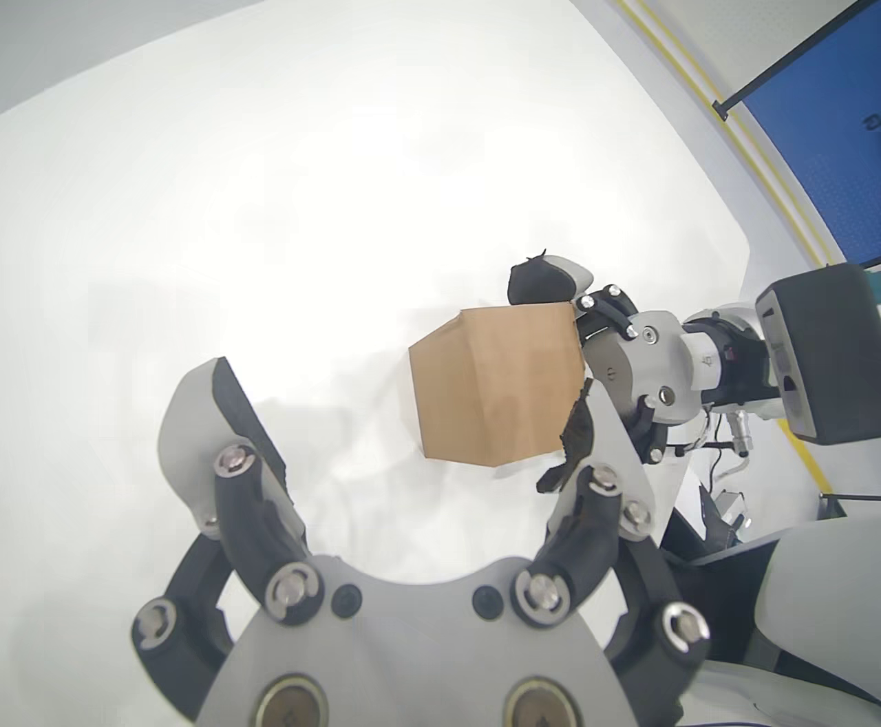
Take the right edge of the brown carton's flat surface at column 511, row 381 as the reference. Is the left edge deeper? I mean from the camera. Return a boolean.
false
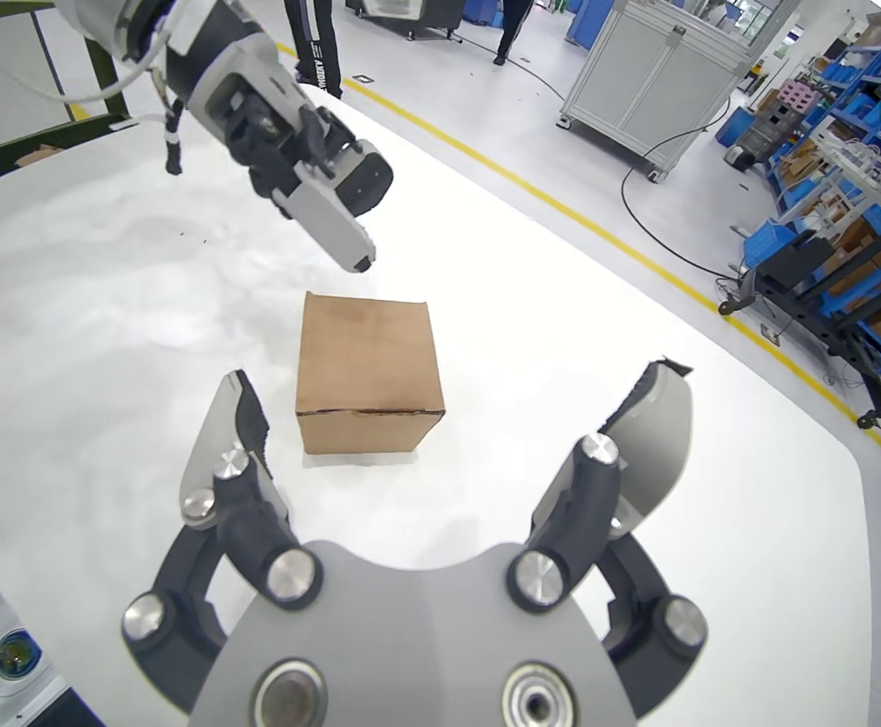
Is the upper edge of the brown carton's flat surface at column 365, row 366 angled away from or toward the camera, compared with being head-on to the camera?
away
